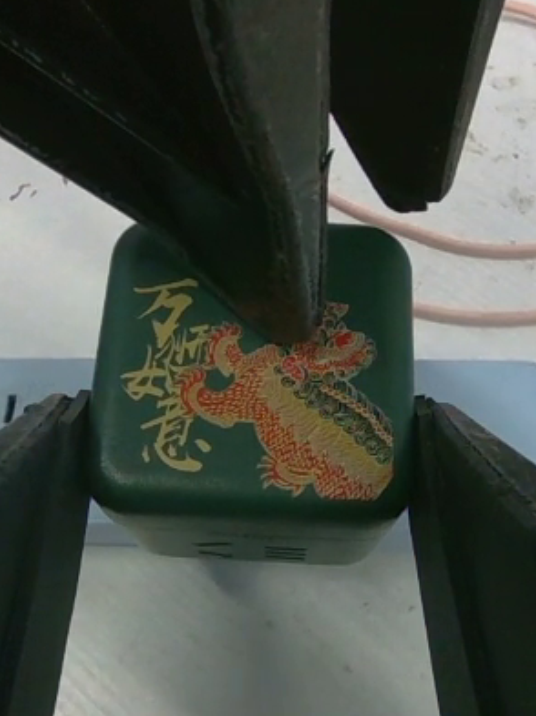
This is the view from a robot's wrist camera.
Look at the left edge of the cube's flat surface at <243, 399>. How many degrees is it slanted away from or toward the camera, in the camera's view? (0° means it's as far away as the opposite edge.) 2 degrees away
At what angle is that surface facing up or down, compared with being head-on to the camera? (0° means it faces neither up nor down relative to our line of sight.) 23 degrees up
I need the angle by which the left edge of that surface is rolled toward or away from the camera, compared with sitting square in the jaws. 0 degrees
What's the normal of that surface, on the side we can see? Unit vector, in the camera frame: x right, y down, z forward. [0.00, -0.43, -0.90]
